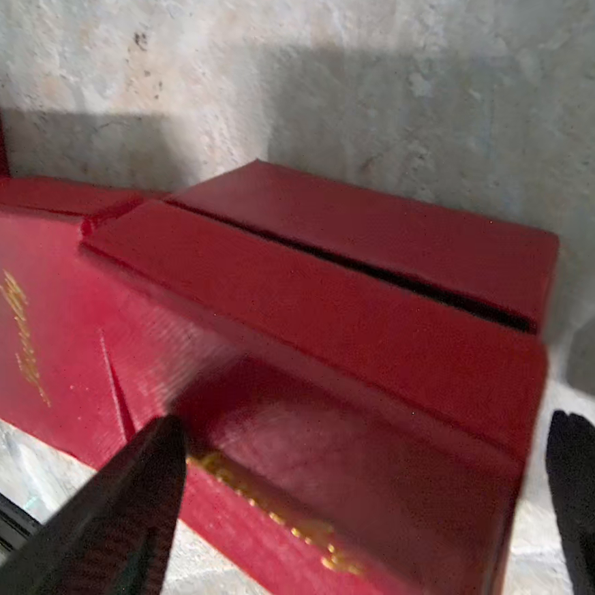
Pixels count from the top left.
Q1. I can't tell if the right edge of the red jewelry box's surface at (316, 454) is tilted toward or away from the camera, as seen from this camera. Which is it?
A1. Toward the camera.

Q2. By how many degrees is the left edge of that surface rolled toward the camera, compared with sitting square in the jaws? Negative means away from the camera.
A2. -27

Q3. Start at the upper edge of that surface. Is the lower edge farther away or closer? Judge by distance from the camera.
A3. Farther away.

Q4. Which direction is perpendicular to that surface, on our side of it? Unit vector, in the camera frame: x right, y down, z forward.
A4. [-0.56, 0.44, -0.70]

